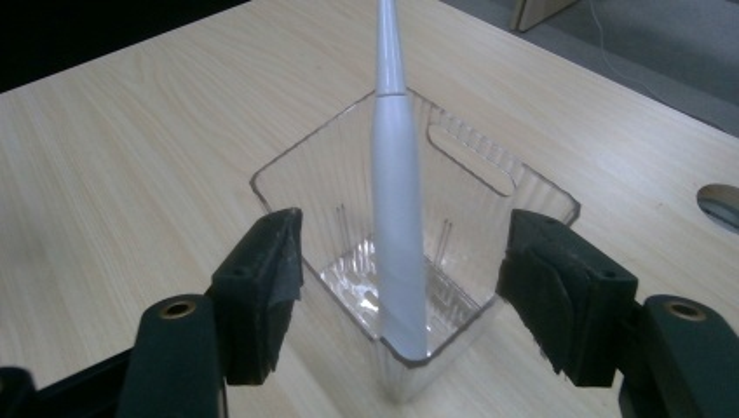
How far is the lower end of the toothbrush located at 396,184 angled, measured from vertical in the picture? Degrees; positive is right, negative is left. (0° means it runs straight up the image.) 2
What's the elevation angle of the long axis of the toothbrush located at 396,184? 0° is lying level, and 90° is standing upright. 41°
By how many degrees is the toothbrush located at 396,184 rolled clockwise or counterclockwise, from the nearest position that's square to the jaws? 3° counterclockwise
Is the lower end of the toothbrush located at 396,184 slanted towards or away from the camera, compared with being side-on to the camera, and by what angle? 1° away
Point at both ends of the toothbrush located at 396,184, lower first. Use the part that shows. 403,359 and 389,0
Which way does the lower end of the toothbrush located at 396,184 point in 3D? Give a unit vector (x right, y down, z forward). x=0.04, y=1.00, z=0.08
